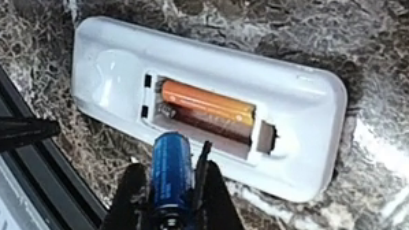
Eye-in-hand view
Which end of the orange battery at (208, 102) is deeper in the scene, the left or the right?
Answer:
Left
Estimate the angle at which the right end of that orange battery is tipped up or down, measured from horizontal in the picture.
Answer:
16 degrees down
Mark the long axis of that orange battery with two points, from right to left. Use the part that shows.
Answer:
(256, 116) and (161, 88)
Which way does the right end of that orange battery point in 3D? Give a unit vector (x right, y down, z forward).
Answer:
(0.82, 0.26, -0.52)
